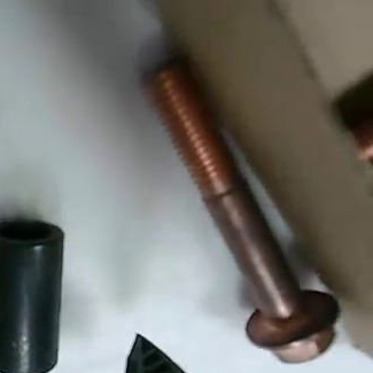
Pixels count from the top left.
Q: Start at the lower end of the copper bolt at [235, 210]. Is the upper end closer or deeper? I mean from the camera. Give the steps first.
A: Ends: upper [162, 68]; lower [311, 358]
Axis, lower to upper (right, down, forward): x=-0.45, y=-0.85, z=-0.28
Result: Closer.
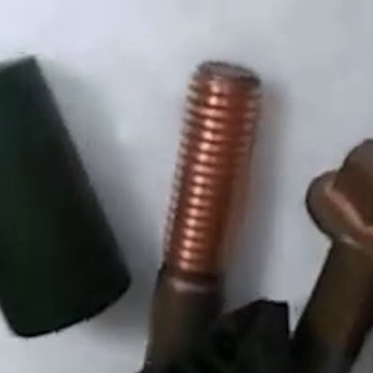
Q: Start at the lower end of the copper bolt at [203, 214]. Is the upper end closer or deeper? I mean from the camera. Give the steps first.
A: Ends: upper [231, 63]; lower [175, 366]
Axis, lower to upper (right, down, forward): x=0.16, y=-0.93, z=-0.33
Result: Closer.
